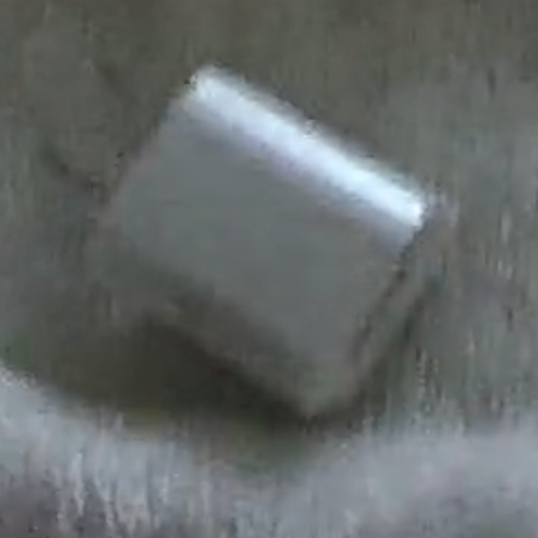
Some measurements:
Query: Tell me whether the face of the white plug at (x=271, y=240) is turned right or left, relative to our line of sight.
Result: left
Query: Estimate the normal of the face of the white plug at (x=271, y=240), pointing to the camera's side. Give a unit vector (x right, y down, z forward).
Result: (-0.23, 0.02, -0.97)
